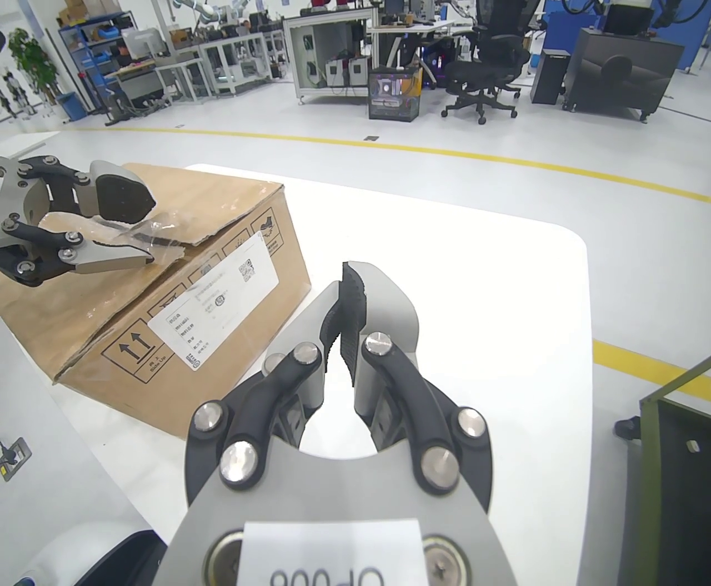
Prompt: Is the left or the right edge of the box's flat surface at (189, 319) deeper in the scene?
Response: right

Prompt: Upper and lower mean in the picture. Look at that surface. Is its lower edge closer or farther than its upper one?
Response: farther

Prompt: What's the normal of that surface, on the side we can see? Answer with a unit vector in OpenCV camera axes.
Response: [0.89, 0.30, -0.36]

